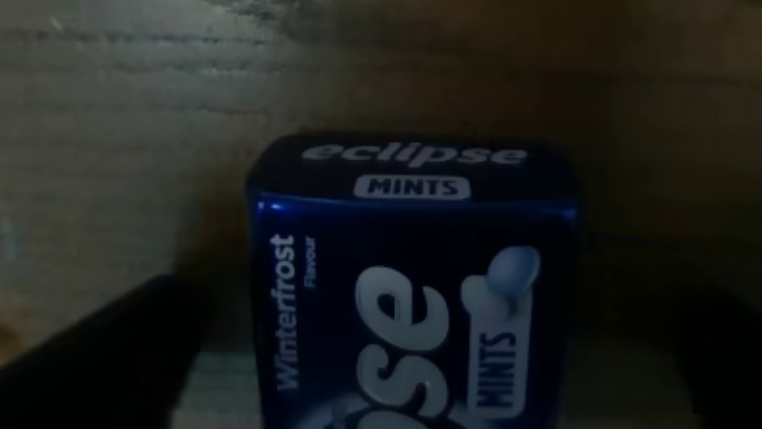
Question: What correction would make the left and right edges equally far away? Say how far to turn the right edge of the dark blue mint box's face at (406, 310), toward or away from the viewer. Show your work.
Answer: Normal (right, down, forward): x=-0.11, y=0.40, z=-0.91
Result: Turn it away from the viewer by 4 degrees

